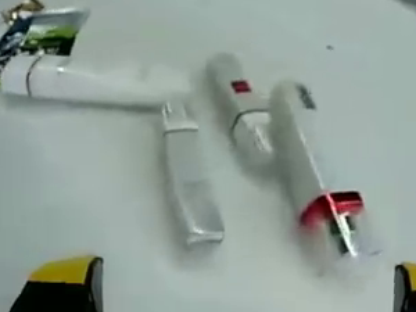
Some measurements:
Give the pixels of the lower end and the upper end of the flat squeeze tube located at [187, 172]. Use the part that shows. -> [203, 246] and [174, 96]
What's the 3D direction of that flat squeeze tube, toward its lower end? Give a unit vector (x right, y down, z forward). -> [0.19, 0.79, -0.58]
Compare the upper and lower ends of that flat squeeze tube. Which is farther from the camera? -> Upper.
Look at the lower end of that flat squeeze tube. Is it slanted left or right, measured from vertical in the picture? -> Right.
